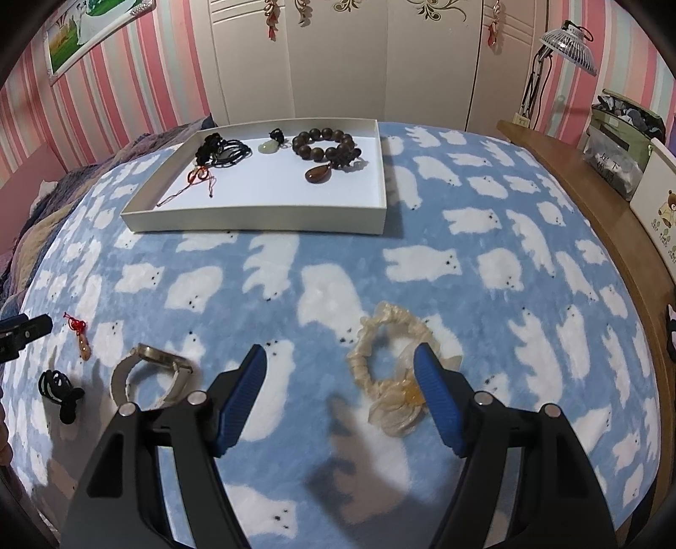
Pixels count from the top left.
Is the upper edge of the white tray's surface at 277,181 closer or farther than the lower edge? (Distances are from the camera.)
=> farther
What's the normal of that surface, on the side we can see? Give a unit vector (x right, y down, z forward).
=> x=-0.01, y=-0.57, z=-0.82
